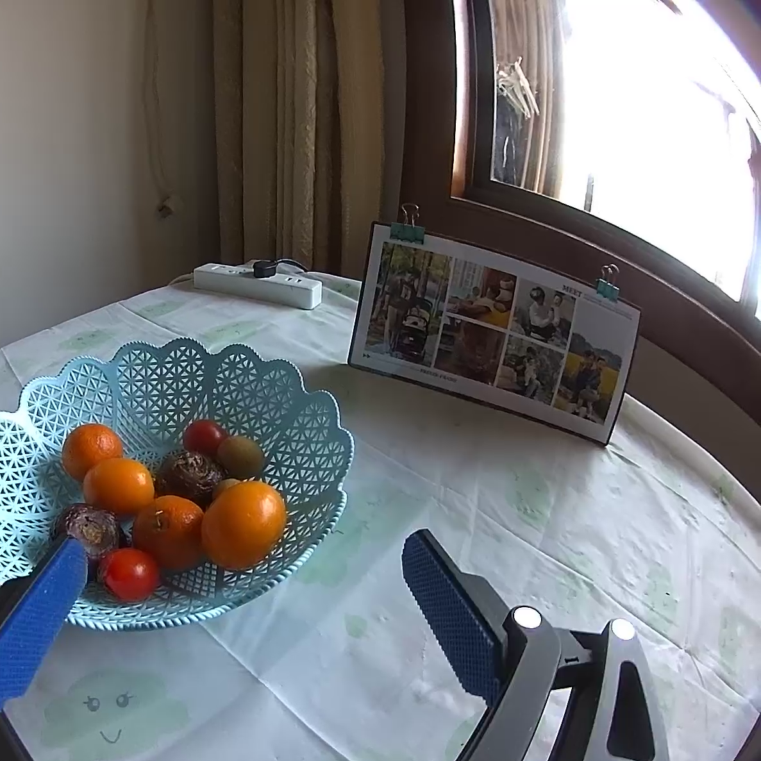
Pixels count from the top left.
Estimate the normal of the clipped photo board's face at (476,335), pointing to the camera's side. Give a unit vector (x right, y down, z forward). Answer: (-0.11, 0.17, -0.98)
